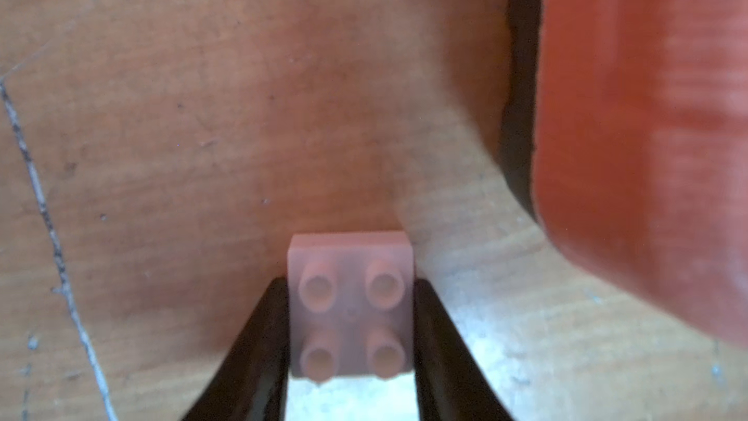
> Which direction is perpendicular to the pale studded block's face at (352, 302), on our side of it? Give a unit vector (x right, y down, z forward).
(0.00, 0.23, -0.97)
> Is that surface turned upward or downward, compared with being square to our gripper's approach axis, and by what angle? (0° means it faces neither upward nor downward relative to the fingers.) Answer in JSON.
{"direction": "up", "degrees": 30}
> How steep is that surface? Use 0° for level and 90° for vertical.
8 deg
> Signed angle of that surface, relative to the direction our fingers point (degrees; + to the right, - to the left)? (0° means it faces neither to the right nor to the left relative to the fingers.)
-4
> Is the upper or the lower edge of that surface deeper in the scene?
The lower edge
